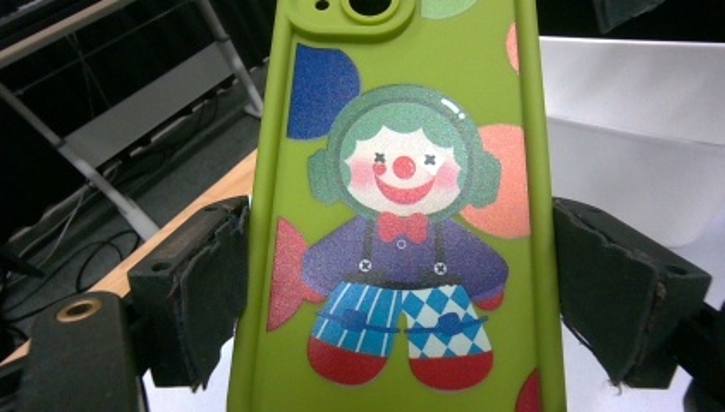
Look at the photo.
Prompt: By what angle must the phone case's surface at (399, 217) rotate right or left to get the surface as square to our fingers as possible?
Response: turn it 2° right

